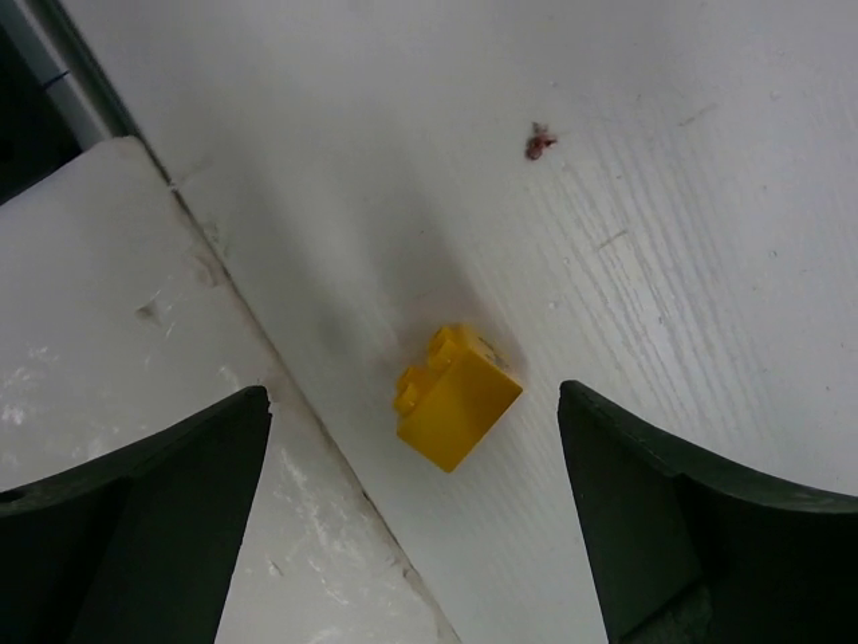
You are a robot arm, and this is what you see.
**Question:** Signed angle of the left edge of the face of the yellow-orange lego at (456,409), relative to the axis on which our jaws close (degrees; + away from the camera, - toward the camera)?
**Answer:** -2

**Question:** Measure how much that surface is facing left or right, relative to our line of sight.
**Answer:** right by 4°

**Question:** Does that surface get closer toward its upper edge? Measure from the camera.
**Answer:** yes

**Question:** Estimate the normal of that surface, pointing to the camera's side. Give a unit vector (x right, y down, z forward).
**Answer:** x=0.02, y=0.15, z=-0.99

